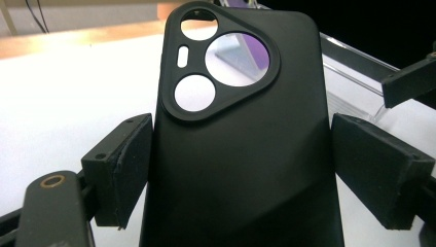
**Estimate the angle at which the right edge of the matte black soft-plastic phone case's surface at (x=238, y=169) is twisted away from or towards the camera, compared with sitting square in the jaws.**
Away by 2°.

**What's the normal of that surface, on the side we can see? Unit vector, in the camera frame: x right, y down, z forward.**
(0.03, -0.15, -0.99)

